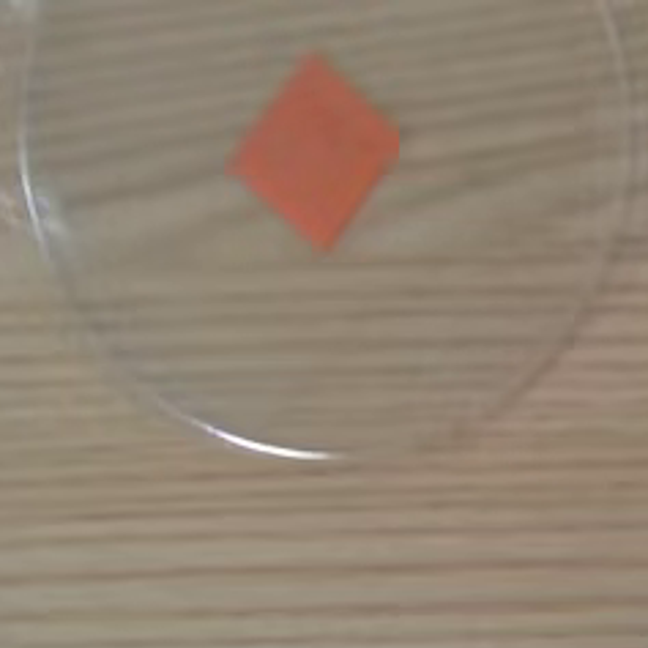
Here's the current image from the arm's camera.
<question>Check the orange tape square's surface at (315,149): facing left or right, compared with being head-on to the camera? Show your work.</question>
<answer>Normal (right, down, forward): [-0.42, -0.17, -0.89]
Result: Left</answer>
